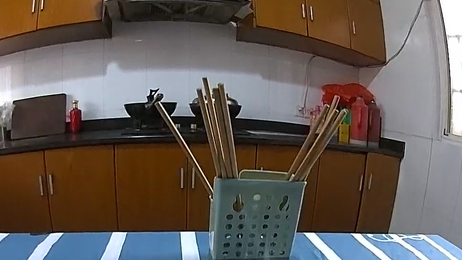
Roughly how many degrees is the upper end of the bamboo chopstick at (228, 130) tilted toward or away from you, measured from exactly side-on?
28° toward
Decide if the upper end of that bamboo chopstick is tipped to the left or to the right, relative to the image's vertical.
left
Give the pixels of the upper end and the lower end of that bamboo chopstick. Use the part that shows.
(219, 82) and (236, 178)
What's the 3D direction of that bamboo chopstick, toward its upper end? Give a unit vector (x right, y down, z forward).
x=-0.13, y=-0.88, z=-0.46
